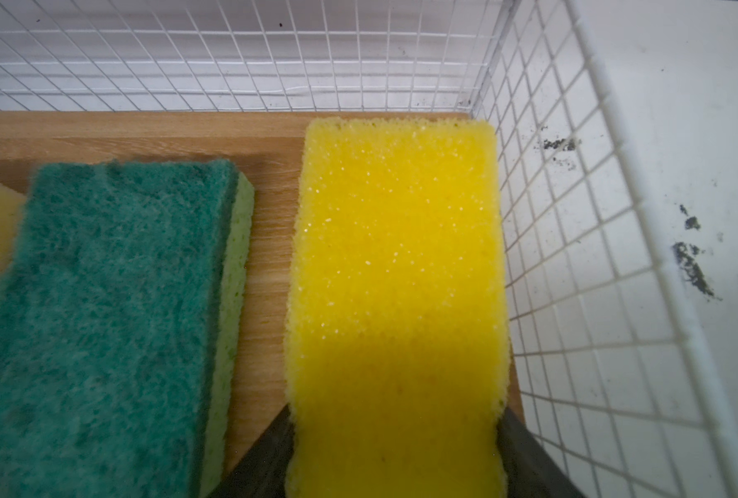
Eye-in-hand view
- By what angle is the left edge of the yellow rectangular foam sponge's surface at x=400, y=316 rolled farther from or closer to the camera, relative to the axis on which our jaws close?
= Closer by 2 degrees.
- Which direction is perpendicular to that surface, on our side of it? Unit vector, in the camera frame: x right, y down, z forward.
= x=-0.05, y=-0.15, z=-0.99
